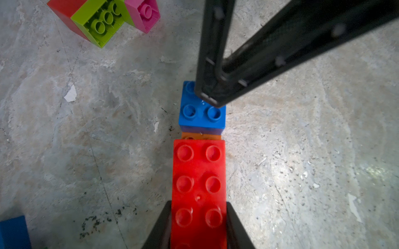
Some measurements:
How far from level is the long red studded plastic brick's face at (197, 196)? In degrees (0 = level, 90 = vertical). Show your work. Normal (right, down, forward): (0.02, -0.23, -0.97)
Up: (-0.02, -0.27, -0.96)
Result: 4 deg.
